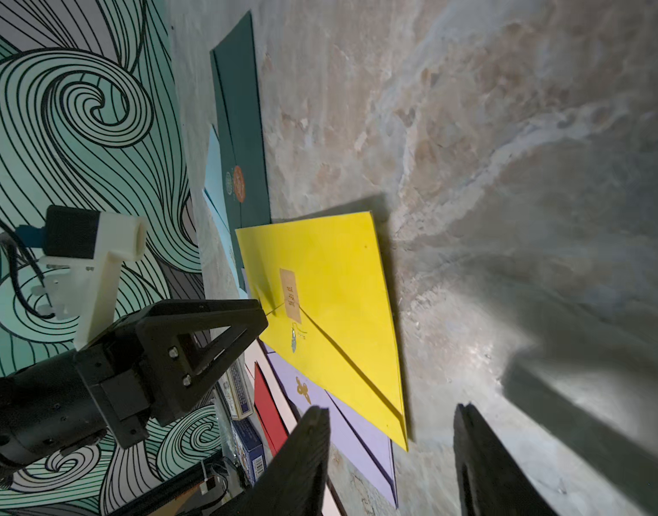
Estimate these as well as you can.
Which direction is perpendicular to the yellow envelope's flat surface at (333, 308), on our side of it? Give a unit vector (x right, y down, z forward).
x=-0.85, y=0.18, z=-0.50

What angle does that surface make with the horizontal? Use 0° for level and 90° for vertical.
1°

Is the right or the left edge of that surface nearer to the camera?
right

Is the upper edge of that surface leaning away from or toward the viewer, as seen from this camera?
toward

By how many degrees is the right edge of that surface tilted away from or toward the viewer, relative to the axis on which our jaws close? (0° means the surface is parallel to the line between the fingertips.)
47° toward

